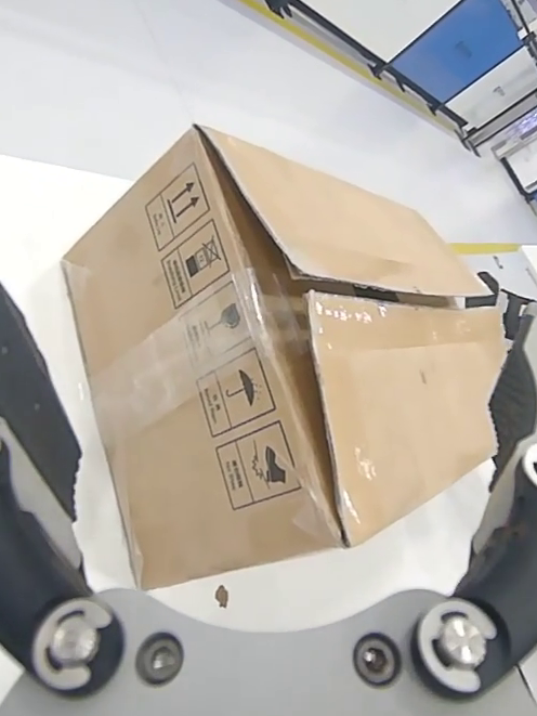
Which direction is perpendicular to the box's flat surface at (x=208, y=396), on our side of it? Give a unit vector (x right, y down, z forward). (-0.63, 0.05, -0.78)
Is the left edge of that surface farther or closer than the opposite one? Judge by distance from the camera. Farther.
